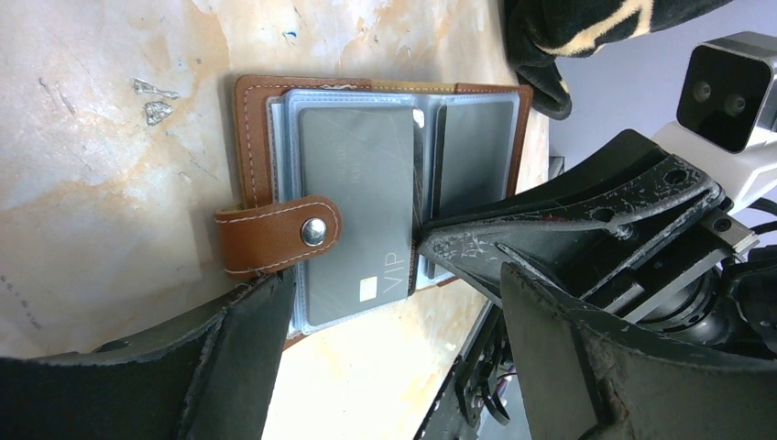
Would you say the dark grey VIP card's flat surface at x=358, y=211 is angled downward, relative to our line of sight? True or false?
true

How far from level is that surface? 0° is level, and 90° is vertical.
19 degrees

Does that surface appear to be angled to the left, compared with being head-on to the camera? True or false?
false

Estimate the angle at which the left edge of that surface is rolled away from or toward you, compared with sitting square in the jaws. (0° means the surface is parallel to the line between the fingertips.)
toward by 39 degrees

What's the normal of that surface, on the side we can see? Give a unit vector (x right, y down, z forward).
(0.61, 0.29, -0.74)

